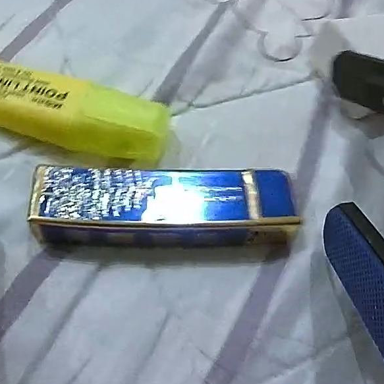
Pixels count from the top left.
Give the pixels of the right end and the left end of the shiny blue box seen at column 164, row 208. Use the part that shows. column 300, row 204 and column 28, row 203
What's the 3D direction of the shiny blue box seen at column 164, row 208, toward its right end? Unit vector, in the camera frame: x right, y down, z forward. (0.99, 0.00, 0.15)
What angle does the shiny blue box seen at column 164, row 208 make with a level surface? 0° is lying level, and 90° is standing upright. 1°
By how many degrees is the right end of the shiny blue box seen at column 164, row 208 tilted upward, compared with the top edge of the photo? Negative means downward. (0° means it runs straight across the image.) 0
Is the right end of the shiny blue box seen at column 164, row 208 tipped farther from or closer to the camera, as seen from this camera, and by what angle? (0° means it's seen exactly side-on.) farther by 6°
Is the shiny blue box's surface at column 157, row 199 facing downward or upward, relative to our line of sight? up
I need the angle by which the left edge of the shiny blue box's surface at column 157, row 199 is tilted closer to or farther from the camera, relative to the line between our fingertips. closer by 3°
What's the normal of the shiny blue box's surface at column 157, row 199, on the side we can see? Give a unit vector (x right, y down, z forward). (0.14, -0.47, -0.87)
